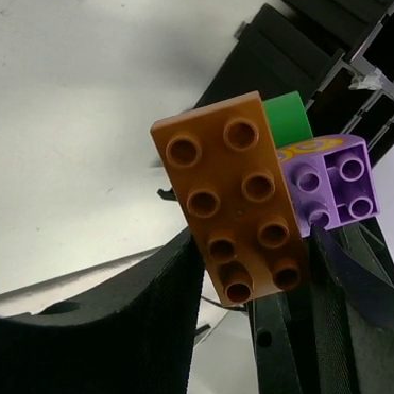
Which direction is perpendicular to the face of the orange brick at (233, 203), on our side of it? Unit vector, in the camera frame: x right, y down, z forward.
(-0.04, 0.39, -0.92)
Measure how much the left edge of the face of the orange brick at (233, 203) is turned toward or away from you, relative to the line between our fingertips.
8 deg toward me
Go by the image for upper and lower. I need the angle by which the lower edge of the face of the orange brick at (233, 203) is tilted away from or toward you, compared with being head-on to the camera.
24 deg away from me
